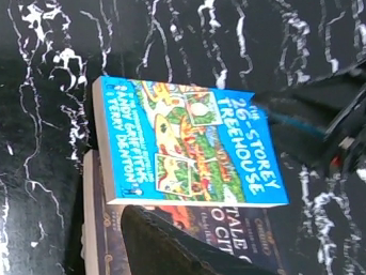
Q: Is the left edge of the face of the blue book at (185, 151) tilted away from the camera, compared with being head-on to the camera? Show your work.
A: Normal (right, down, forward): [0.56, -0.39, -0.73]
Result: No.
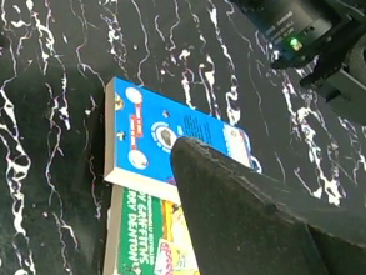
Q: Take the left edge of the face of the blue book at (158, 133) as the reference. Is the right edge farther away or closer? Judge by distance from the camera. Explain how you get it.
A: Normal (right, down, forward): [0.61, -0.52, -0.60]
Result: Farther away.
